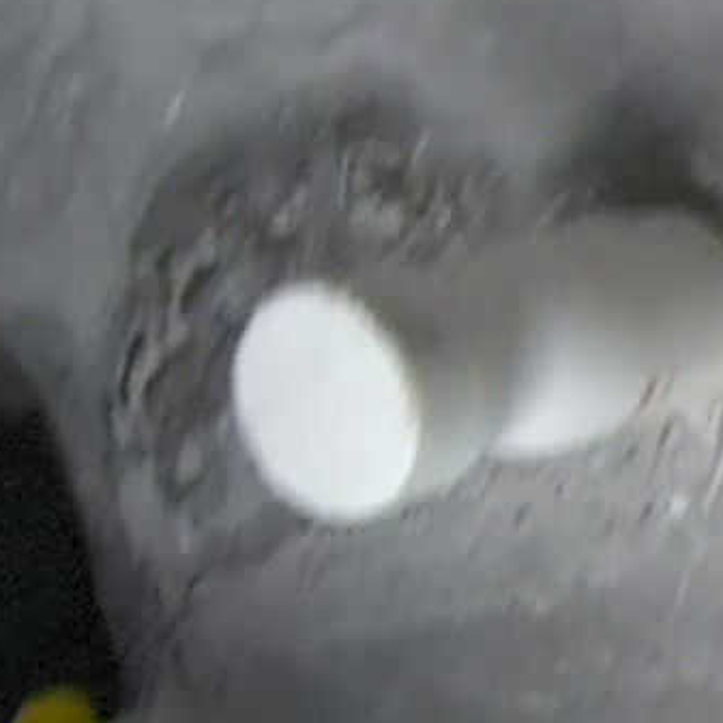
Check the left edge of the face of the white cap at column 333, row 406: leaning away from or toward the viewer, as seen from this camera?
away
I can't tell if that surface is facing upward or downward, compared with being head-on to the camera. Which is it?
down
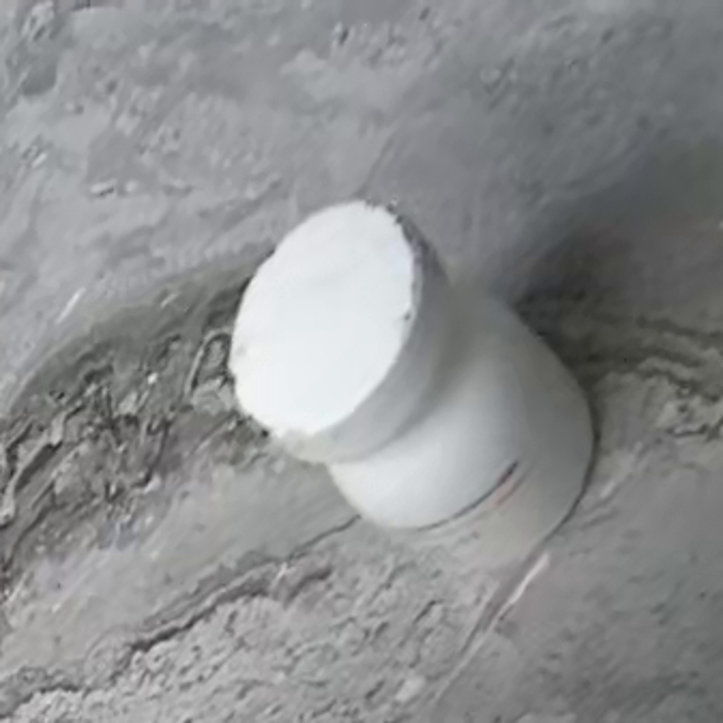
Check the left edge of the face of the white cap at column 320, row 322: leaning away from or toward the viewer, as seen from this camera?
away
